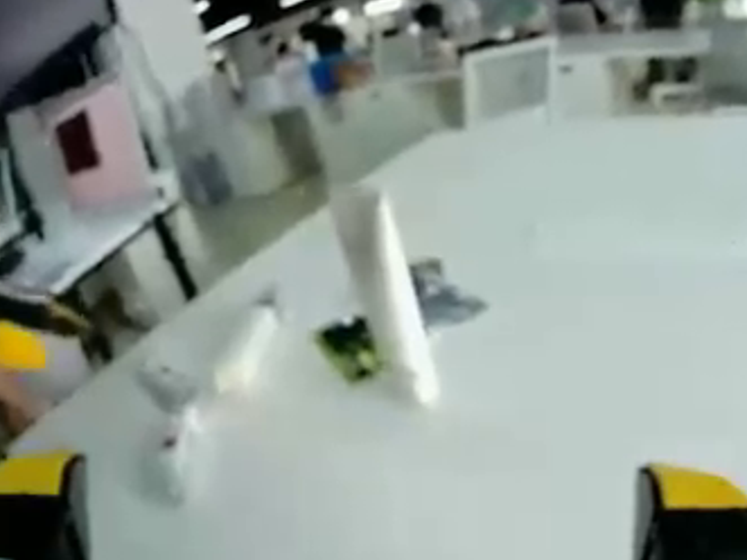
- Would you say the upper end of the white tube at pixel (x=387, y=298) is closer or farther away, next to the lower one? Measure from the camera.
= closer
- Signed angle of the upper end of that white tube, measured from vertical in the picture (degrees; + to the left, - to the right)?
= 18
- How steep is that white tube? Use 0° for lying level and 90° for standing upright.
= 88 deg
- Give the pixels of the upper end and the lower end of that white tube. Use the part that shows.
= (x=351, y=189) and (x=424, y=407)
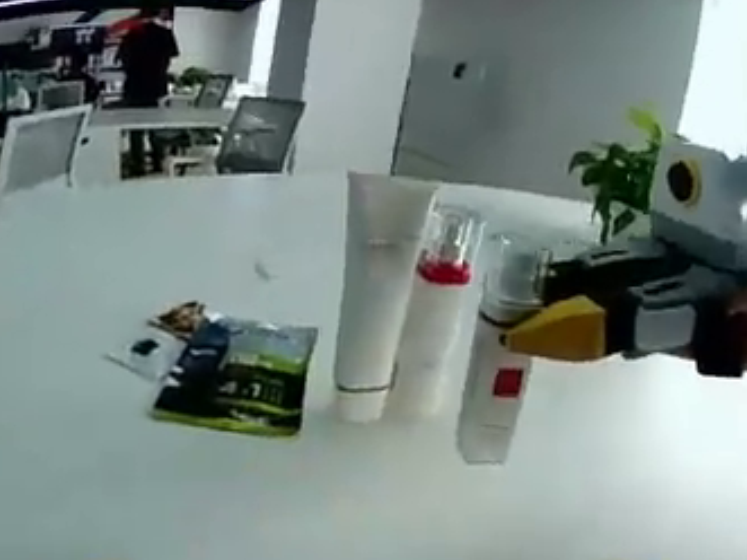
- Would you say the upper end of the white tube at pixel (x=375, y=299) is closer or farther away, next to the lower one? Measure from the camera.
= closer
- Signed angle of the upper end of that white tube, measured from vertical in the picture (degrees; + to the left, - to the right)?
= -8
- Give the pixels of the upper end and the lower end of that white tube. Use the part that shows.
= (x=392, y=177) and (x=357, y=422)
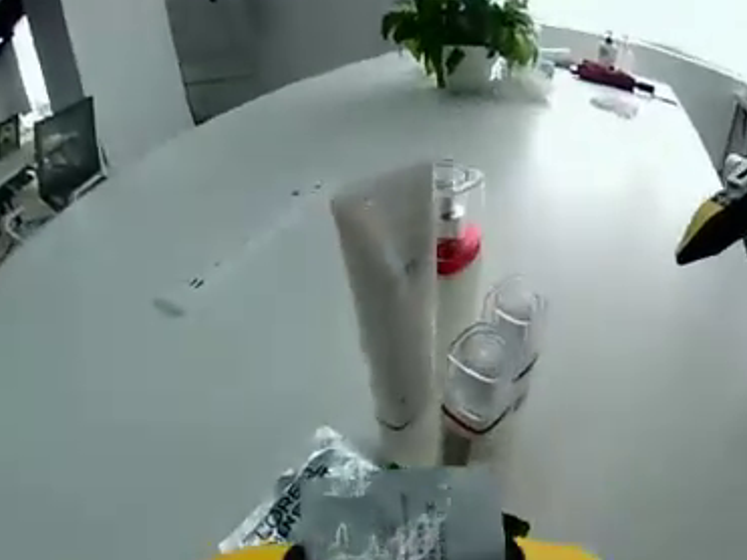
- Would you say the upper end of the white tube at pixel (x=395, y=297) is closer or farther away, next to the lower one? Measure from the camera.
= closer
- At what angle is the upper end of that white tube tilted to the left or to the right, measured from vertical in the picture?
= to the left by 6 deg
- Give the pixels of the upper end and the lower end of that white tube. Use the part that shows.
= (x=380, y=167) and (x=408, y=427)
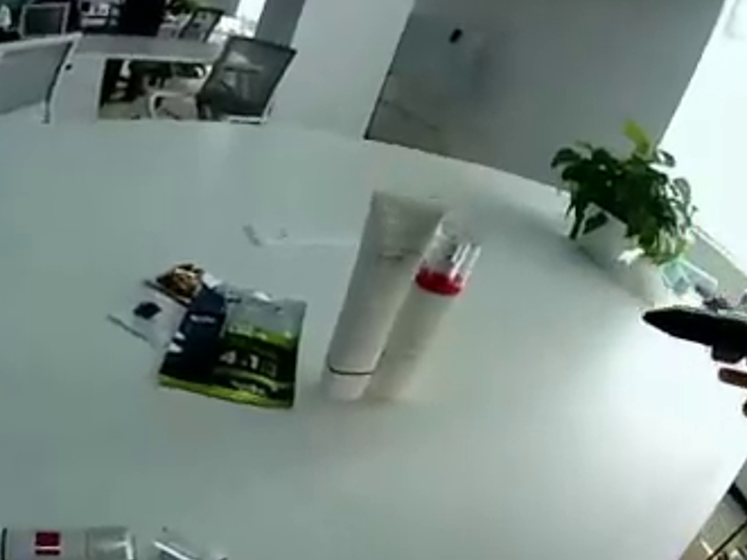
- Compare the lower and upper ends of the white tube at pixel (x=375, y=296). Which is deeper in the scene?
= the lower end
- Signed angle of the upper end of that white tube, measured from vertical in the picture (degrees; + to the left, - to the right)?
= -20
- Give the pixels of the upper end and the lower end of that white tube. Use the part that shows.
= (x=413, y=195) and (x=337, y=398)
